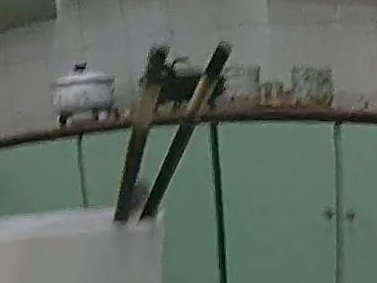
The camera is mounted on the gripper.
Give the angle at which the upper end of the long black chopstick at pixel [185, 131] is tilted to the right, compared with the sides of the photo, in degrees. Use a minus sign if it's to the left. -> 24
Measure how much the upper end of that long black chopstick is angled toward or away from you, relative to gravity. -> toward me by 10 deg
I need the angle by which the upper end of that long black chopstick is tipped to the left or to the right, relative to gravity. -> to the right by 27 deg
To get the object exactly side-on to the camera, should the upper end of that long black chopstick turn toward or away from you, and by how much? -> turn it away from me by 7 deg
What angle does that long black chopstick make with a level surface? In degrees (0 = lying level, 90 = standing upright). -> 61 deg
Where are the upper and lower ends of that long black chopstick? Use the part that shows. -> [226, 43] and [145, 221]
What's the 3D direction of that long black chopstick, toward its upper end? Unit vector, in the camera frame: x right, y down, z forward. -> x=0.40, y=-0.91, z=-0.14
